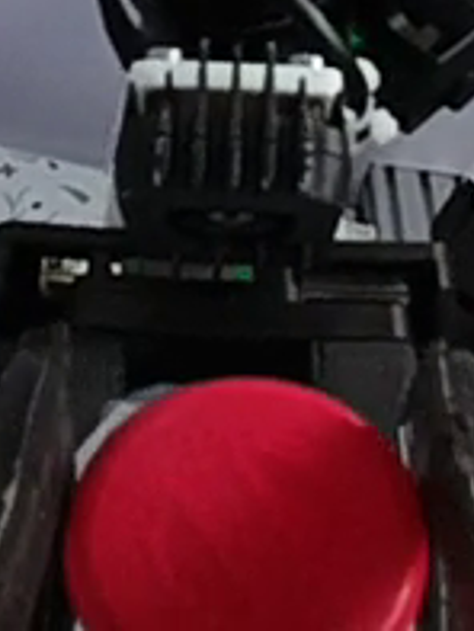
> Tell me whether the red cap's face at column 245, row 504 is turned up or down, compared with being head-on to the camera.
Up.
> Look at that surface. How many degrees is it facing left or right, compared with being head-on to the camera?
4° right.
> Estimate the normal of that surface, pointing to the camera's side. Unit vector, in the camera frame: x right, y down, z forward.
[0.06, -0.44, -0.90]
